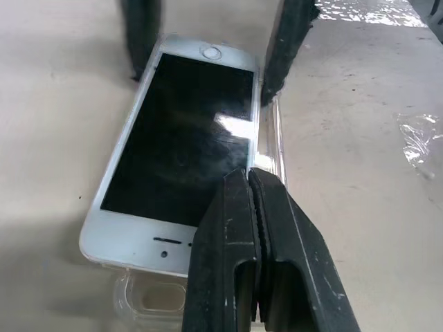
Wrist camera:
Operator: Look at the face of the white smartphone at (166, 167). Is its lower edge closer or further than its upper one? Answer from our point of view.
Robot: Closer.
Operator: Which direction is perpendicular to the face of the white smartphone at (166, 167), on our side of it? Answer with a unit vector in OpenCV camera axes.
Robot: [0.11, -0.51, -0.85]
